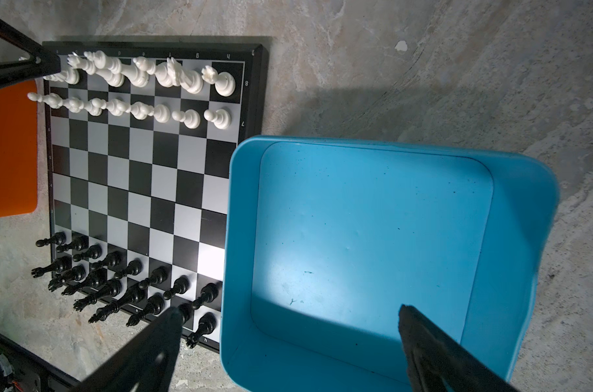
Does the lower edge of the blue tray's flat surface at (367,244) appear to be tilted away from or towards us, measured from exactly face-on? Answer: away
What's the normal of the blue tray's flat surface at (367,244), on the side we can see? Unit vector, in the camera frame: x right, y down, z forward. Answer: x=-0.25, y=0.13, z=-0.96
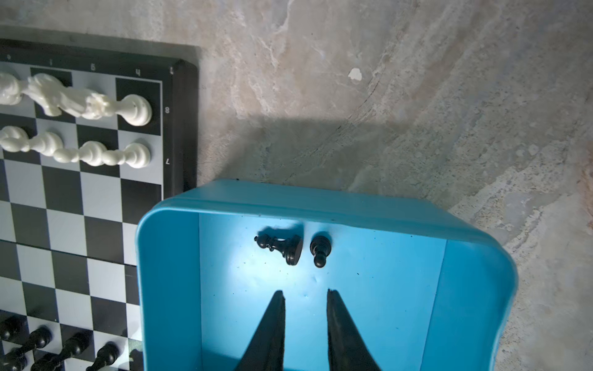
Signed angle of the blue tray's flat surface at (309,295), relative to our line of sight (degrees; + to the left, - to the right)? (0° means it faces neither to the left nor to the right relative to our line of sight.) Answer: 4
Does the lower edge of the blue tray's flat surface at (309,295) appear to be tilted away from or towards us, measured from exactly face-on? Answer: away
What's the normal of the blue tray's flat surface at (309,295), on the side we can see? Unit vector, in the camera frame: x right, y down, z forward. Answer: x=-0.11, y=0.19, z=-0.97
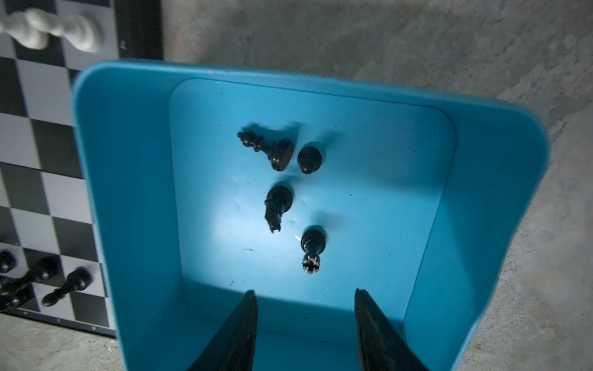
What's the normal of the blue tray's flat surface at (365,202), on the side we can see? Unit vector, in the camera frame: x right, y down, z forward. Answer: x=-0.11, y=0.31, z=-0.94
